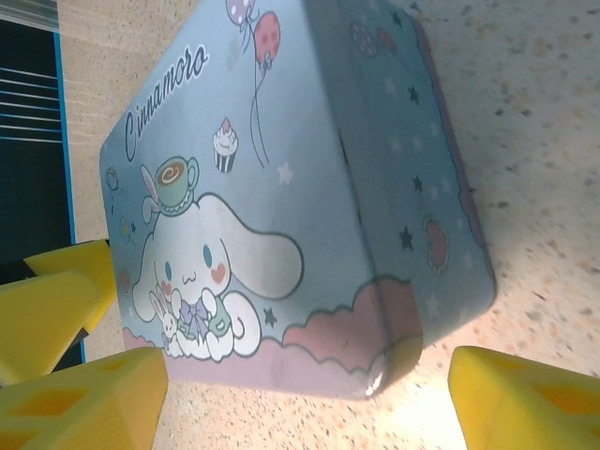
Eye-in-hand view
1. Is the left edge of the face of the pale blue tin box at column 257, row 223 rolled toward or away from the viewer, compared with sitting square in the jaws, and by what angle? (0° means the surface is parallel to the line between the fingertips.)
45° away from the viewer.
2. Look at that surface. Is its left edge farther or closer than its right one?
Farther.
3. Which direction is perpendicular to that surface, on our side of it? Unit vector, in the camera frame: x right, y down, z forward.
x=-0.72, y=0.06, z=-0.69
